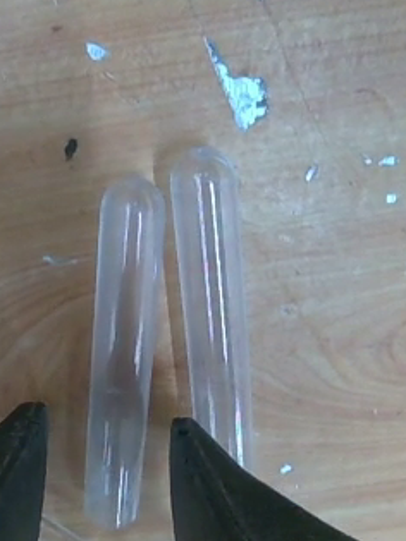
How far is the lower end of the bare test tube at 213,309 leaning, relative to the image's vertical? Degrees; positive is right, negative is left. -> 4
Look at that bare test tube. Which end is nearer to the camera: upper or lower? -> Upper
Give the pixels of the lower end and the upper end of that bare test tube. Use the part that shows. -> 225,469 and 200,147
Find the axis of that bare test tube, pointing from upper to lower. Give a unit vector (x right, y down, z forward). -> (0.08, 0.94, 0.33)
